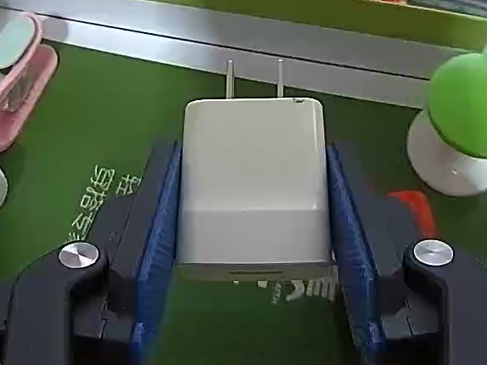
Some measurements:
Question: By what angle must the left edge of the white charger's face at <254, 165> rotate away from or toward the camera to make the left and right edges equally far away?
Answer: turn it 4° toward the camera

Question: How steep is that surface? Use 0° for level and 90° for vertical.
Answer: 2°

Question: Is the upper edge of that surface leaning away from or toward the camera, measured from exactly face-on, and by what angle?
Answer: 22° away from the camera

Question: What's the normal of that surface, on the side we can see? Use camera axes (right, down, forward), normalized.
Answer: (-0.09, -0.34, -0.94)

